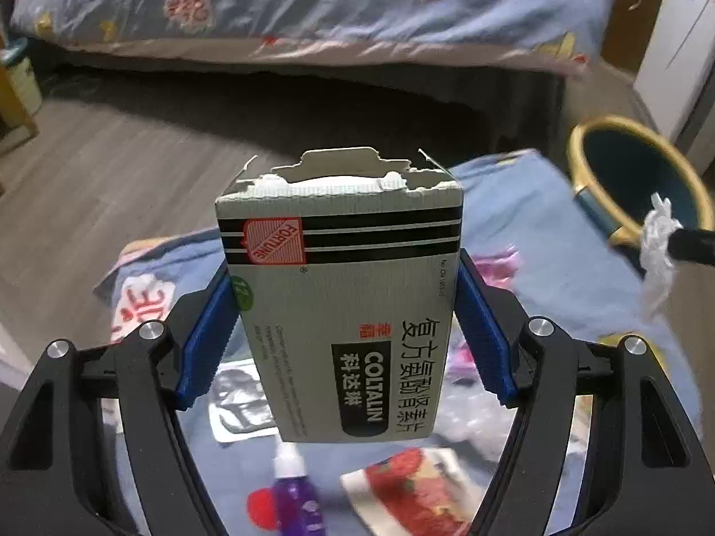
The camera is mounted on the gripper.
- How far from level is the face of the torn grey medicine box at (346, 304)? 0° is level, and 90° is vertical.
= 55 deg
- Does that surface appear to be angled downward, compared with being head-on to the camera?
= Yes
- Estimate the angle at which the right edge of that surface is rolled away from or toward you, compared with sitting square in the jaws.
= 0 deg
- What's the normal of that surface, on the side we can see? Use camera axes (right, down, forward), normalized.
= [0.04, 0.45, -0.89]
